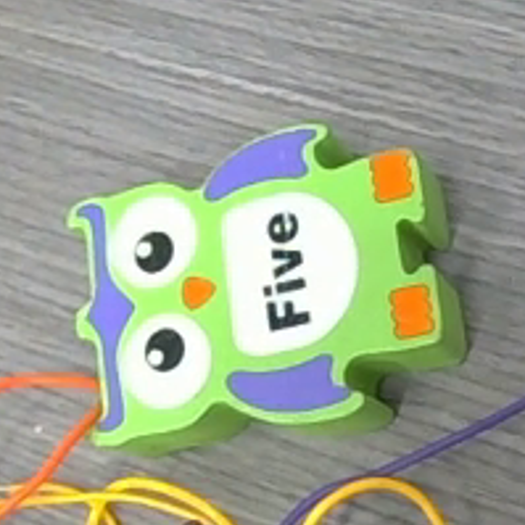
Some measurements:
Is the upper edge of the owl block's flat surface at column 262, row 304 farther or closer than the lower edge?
farther
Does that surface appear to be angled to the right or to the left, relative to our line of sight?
left
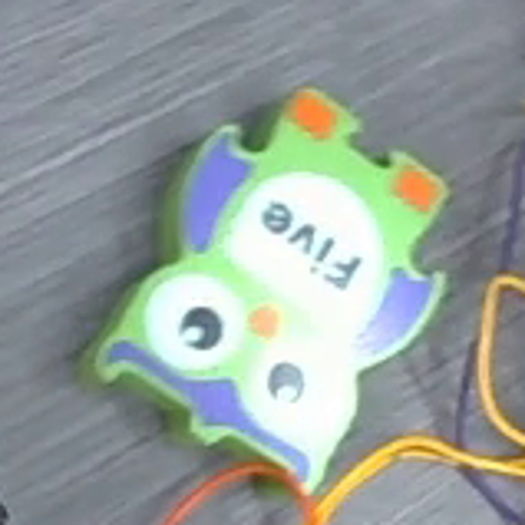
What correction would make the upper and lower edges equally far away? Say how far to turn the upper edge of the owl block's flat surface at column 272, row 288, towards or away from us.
turn it 7 deg towards us
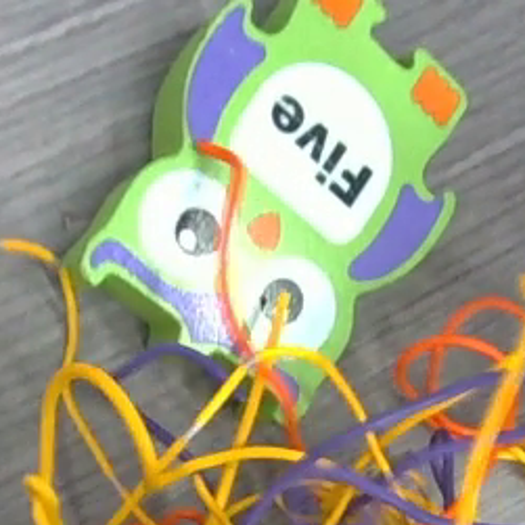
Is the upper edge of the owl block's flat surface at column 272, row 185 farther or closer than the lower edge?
farther
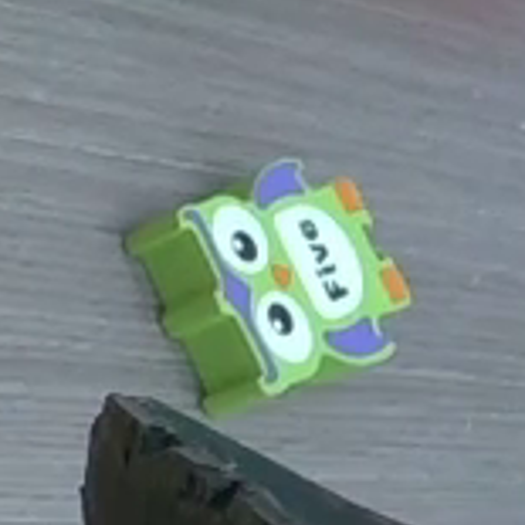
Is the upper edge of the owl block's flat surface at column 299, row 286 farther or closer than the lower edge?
farther
